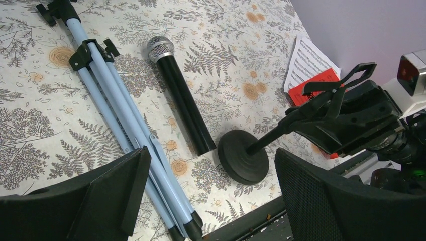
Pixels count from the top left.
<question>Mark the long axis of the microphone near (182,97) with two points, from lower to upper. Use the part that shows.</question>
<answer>(208,152) and (153,36)</answer>
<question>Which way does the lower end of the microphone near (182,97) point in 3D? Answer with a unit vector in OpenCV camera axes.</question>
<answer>[0.43, 0.90, -0.10]</answer>
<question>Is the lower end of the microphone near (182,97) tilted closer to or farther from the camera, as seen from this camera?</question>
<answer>closer</answer>
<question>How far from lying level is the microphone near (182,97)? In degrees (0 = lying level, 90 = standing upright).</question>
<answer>4 degrees</answer>
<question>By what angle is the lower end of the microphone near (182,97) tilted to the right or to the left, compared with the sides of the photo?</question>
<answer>right by 25 degrees</answer>
